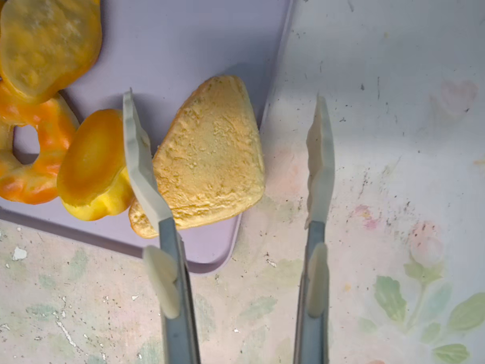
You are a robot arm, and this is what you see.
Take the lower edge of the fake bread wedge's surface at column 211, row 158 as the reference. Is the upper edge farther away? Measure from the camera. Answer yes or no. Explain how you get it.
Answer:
Normal (right, down, forward): [0.20, -0.27, -0.94]
Result: Yes
